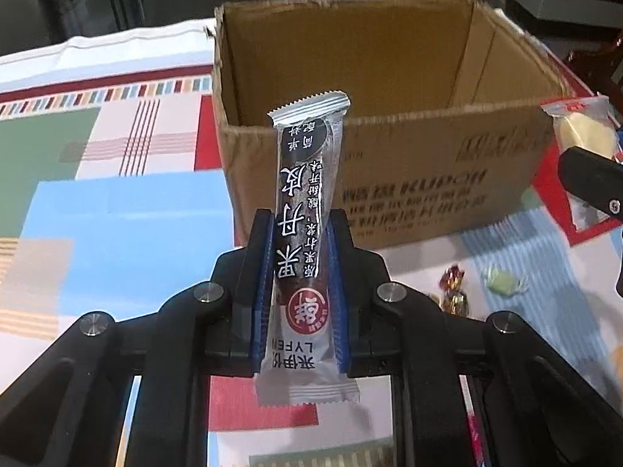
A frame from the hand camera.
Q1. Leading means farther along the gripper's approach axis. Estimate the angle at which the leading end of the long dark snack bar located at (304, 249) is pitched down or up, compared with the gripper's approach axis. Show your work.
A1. Ends: upper (308, 90); lower (299, 406)
Axis, lower to upper (right, down, forward): x=0.02, y=-0.96, z=0.28
Fingers: x=-0.04, y=-0.53, z=0.85
Result: 42° up

